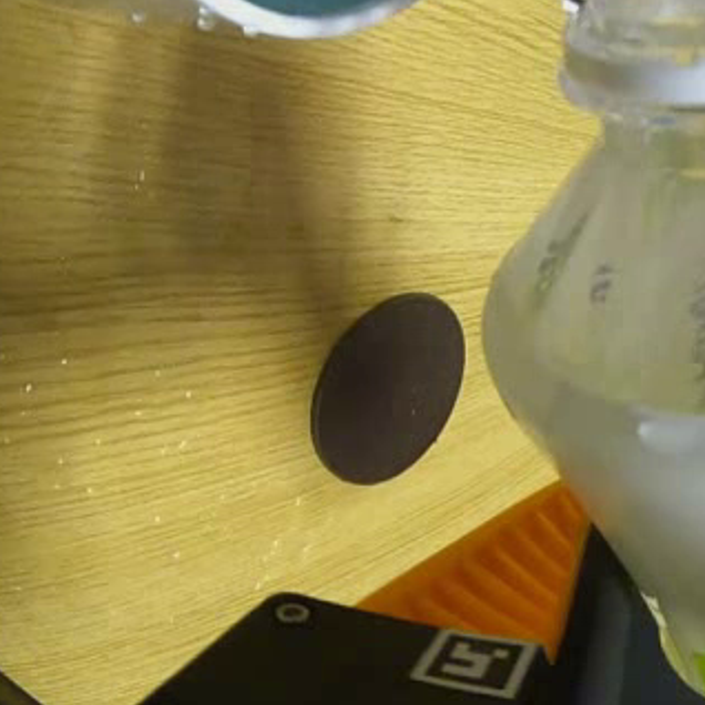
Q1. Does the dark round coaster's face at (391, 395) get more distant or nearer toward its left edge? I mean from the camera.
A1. nearer

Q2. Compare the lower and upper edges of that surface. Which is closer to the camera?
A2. upper

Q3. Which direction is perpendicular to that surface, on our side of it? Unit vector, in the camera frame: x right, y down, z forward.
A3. (0.69, 0.38, -0.62)

